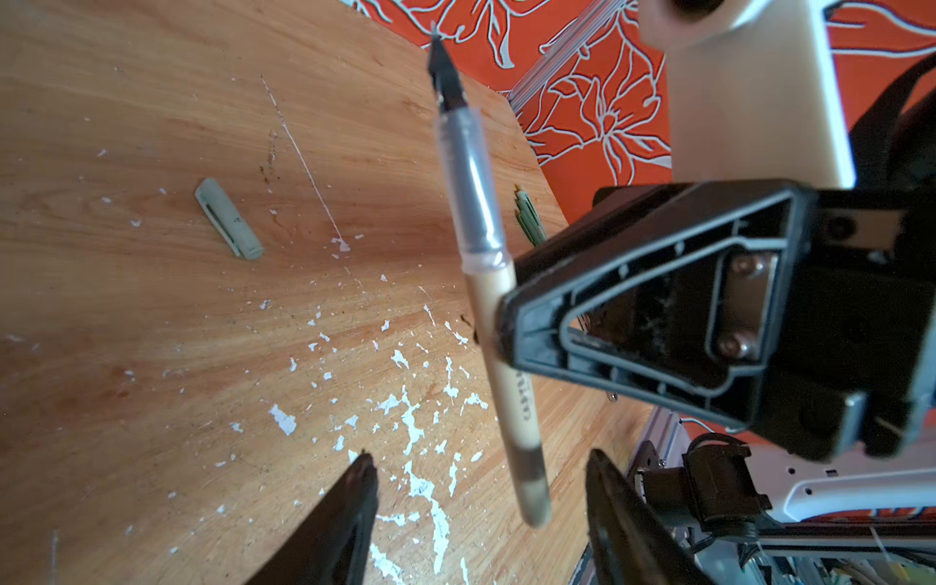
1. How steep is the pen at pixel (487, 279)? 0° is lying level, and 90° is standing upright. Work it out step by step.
Ends: lower (534, 527); upper (440, 32)
Axis, upper to lower (right, down, forward): x=0.21, y=0.95, z=0.25
Up: x=0.66, y=-0.42, z=-0.63
Result: 24°
